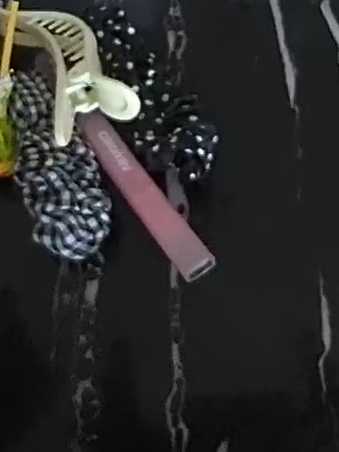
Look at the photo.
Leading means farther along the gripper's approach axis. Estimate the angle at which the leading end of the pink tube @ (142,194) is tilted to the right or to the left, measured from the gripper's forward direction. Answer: left by 38 degrees
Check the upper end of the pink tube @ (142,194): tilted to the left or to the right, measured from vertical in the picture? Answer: left
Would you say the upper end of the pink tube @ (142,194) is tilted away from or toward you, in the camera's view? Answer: away
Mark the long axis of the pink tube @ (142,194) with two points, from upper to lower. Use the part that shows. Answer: (84,111) and (203,275)
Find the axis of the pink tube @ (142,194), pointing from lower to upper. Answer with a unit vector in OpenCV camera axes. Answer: [-0.56, -0.77, 0.30]
